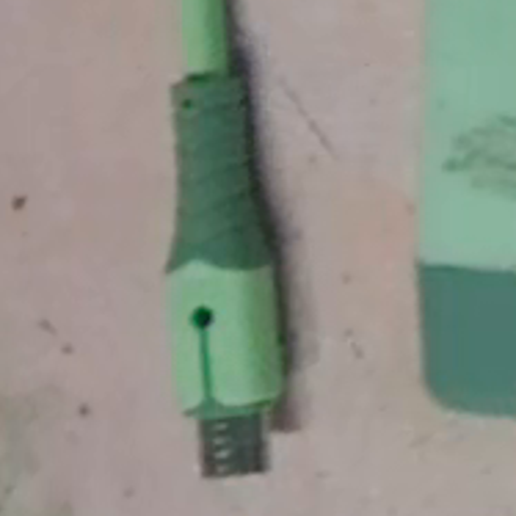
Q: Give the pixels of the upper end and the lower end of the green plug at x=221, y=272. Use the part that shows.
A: x=206, y=71 and x=237, y=476
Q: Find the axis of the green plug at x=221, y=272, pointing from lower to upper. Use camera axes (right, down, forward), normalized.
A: x=-0.12, y=-0.99, z=-0.10
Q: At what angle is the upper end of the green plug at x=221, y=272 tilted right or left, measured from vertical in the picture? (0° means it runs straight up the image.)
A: left by 4°
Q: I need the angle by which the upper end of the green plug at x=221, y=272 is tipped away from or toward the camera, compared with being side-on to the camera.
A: toward the camera by 6°
